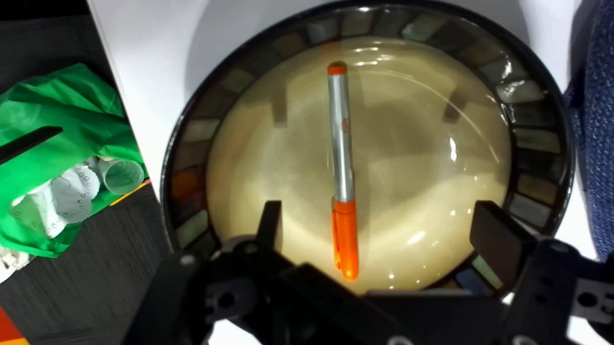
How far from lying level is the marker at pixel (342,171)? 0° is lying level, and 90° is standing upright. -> 2 degrees
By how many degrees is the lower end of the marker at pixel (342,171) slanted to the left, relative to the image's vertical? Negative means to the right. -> -3
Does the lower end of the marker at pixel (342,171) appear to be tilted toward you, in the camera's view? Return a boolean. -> False
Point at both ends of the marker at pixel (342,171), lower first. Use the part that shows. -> (347,280) and (337,62)
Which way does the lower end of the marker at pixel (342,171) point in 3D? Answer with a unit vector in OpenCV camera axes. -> [0.08, 0.94, 0.33]
